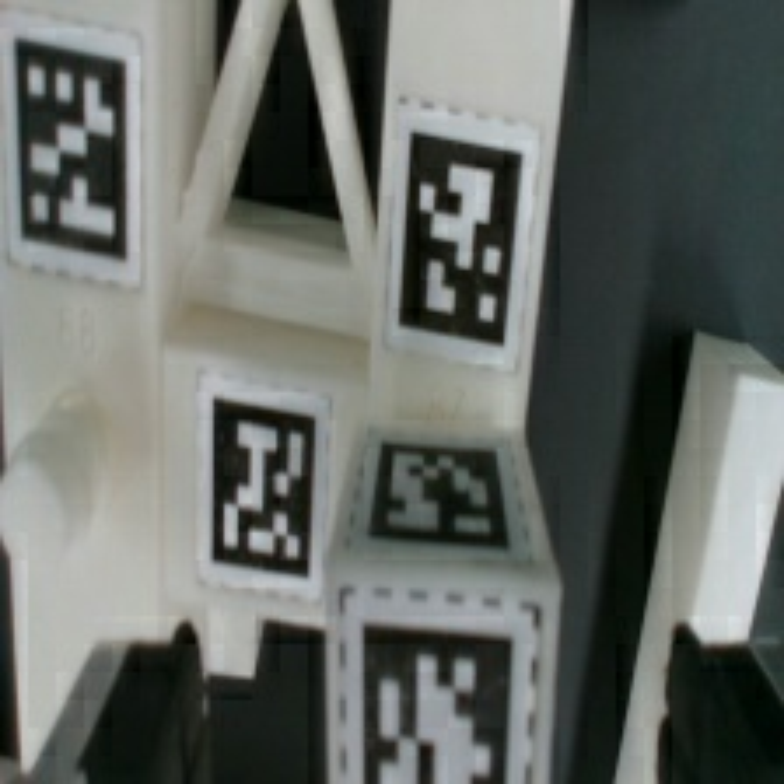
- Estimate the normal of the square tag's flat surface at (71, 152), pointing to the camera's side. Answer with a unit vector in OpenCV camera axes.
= (0.03, 0.31, -0.95)
